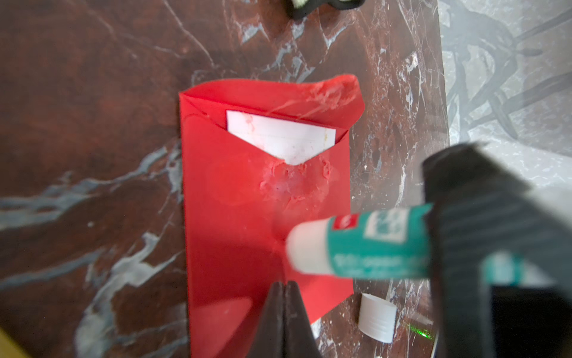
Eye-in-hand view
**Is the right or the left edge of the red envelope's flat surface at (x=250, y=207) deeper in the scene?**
the right edge

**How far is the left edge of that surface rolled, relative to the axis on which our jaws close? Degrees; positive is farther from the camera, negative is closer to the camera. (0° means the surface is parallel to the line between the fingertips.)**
-41

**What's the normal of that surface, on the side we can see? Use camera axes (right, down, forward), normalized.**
x=0.66, y=0.00, z=-0.75

